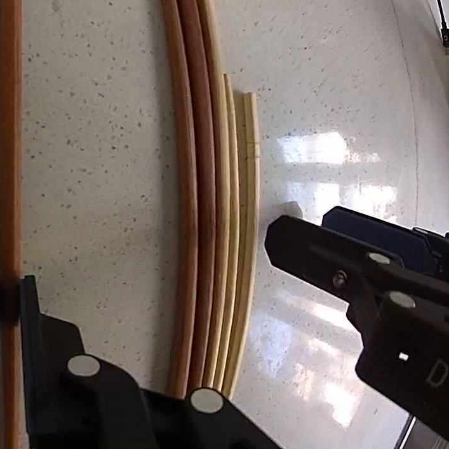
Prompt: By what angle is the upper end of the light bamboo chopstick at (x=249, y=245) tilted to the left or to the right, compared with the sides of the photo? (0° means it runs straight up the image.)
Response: to the right by 4°

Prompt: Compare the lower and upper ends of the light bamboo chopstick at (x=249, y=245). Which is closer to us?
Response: the upper end

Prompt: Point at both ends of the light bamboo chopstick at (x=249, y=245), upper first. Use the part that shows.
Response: (x=247, y=92) and (x=226, y=396)

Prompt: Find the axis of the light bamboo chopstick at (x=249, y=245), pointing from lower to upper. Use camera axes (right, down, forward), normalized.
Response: x=0.04, y=-0.99, z=-0.12

